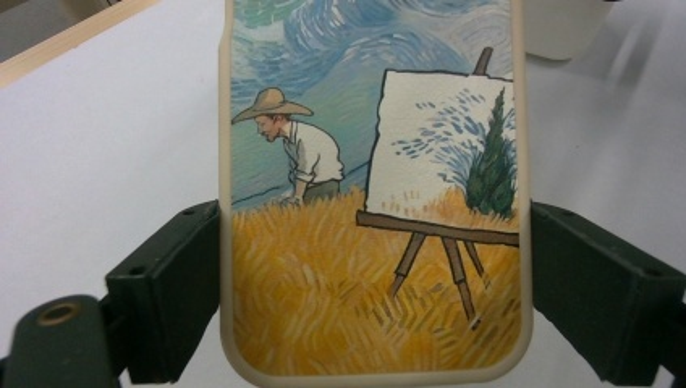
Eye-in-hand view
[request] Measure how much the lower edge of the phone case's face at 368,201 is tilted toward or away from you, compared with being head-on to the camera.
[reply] toward me by 1°
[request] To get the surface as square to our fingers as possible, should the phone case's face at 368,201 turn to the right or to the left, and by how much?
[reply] turn it to the left by 1°
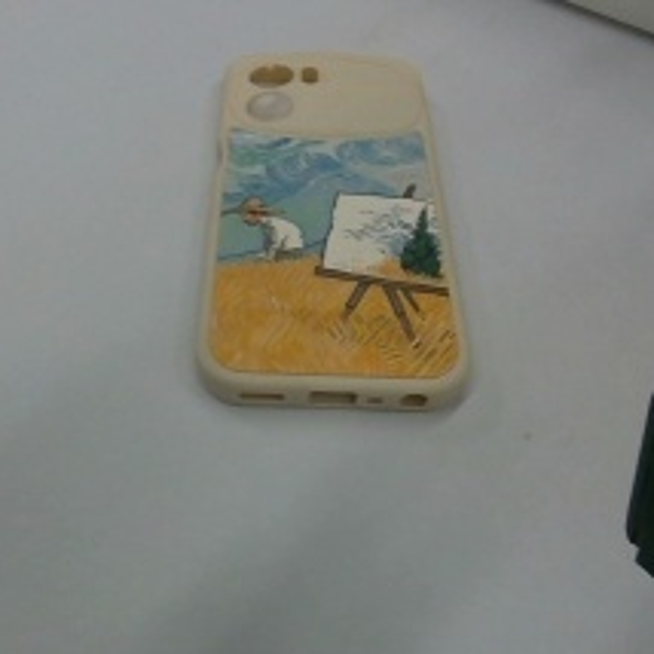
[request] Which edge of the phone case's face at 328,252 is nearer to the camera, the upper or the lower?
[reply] the lower edge
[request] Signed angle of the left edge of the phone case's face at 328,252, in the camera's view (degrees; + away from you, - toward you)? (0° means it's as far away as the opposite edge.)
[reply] -8
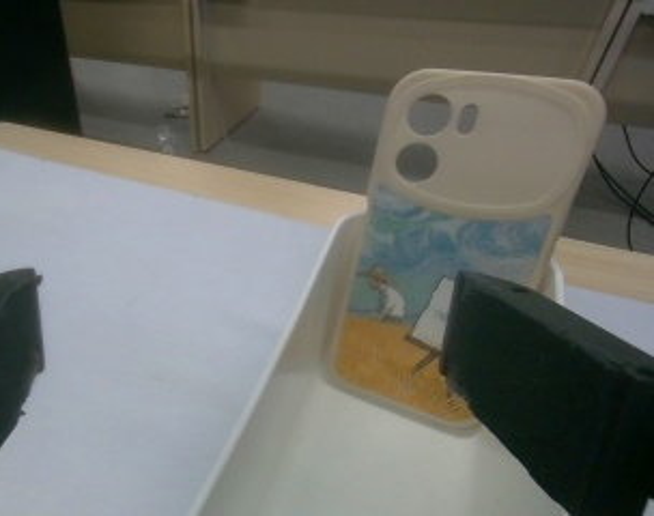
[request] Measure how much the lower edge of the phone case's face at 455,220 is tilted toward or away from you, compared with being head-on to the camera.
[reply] away from me by 12°
